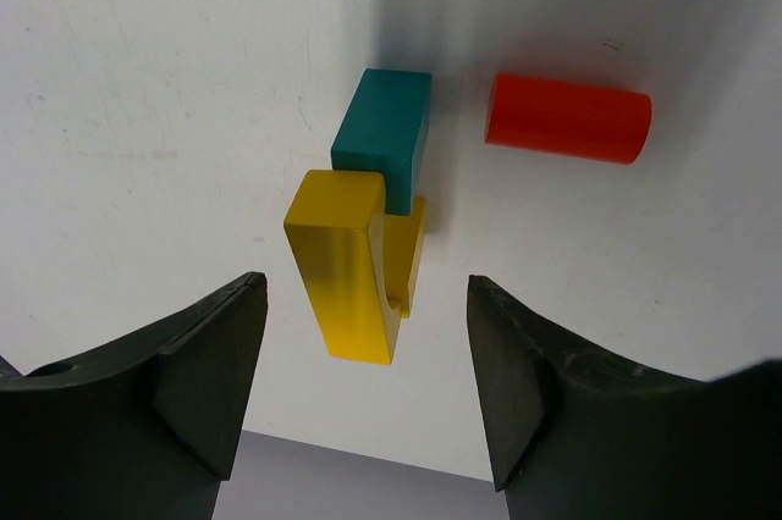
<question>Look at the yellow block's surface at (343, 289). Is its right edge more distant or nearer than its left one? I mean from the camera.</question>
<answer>nearer</answer>
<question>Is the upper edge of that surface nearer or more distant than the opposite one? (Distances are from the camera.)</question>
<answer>nearer</answer>
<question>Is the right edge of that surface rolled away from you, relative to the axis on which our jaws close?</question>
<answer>nope</answer>
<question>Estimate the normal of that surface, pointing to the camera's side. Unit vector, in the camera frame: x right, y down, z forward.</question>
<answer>x=-0.15, y=0.75, z=-0.64</answer>
